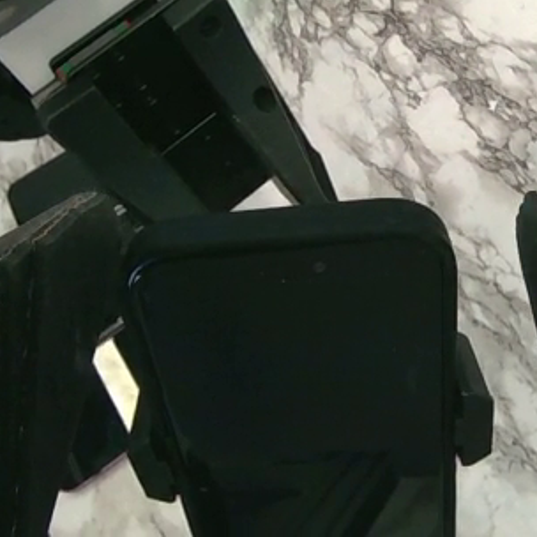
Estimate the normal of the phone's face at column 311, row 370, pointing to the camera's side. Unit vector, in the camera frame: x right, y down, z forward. (-0.01, 0.64, -0.77)
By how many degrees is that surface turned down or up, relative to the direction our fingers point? Up by 22°
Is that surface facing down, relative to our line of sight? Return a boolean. True
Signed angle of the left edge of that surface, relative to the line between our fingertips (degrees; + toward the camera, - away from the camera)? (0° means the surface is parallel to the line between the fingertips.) 4
